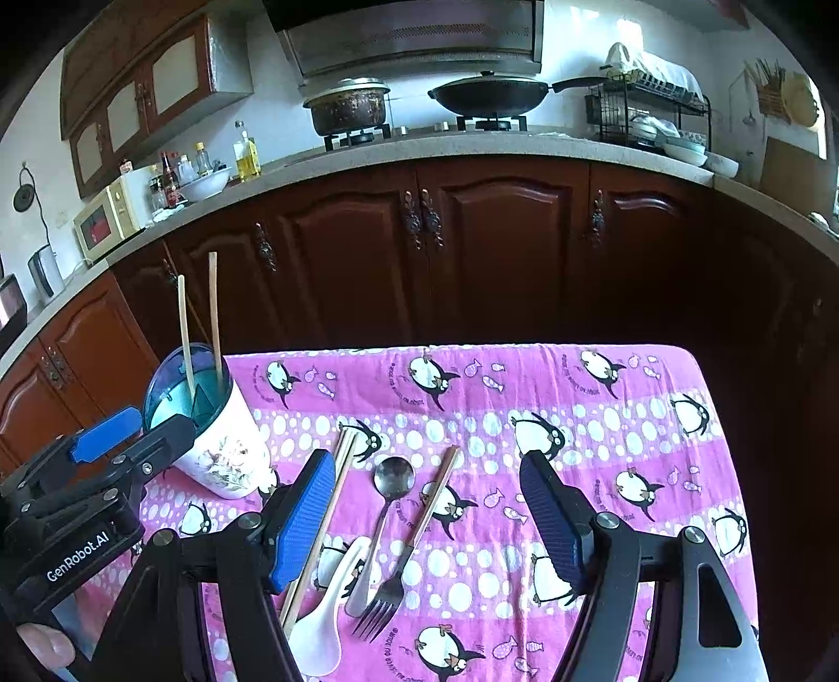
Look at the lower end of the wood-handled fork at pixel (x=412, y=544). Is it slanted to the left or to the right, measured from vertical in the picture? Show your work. Ends: lower (x=365, y=639); upper (x=456, y=446)
Result: To the left
